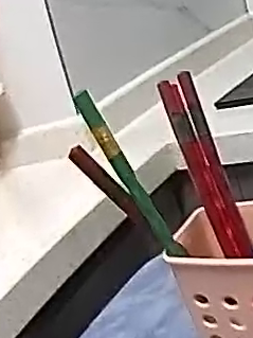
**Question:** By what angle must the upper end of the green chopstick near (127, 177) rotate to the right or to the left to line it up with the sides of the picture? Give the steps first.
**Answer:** Ends: upper (77, 91); lower (180, 260)
Result: turn it 31 degrees right

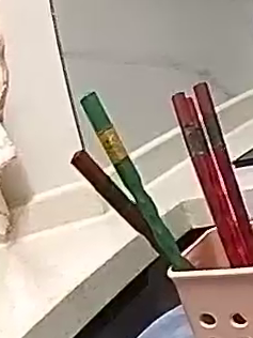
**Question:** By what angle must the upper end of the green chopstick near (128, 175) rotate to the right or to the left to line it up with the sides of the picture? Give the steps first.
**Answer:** Ends: upper (86, 94); lower (175, 255)
Result: turn it 29 degrees right

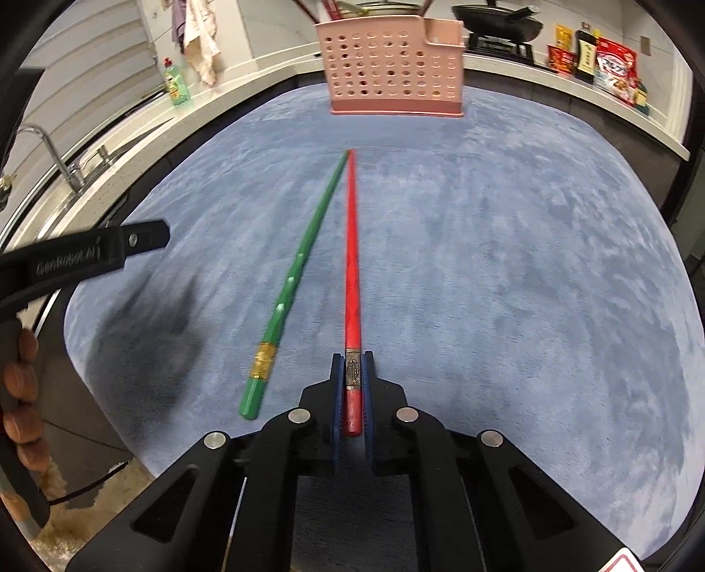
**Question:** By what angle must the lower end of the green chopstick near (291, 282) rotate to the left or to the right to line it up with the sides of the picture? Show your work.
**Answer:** Ends: lower (245, 418); upper (348, 151)
Result: turn it 21 degrees right

